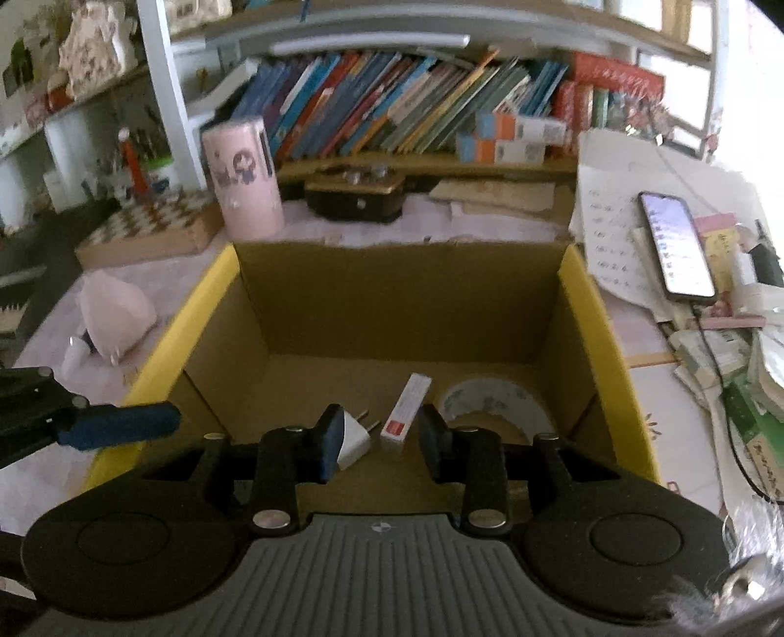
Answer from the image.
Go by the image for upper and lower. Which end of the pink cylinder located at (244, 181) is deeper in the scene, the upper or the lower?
Lower.
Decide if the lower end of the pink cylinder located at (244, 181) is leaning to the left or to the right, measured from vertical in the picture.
Right.
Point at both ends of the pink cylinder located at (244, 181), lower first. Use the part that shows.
(261, 241) and (228, 120)
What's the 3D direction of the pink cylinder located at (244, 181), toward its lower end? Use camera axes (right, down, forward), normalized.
x=0.07, y=0.74, z=0.67
